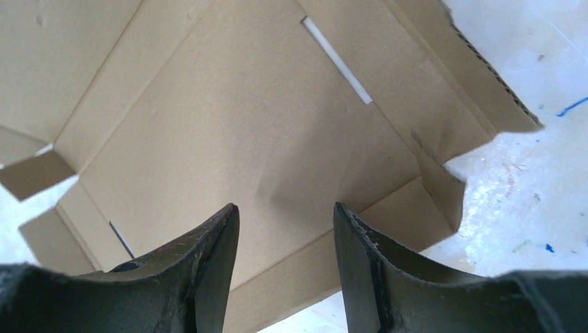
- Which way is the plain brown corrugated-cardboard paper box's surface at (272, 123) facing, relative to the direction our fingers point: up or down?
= Up.
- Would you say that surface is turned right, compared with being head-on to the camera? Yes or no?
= No.
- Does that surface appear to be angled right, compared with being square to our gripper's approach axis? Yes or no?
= No.
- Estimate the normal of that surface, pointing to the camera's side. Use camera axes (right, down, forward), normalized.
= [-0.37, 0.22, -0.90]
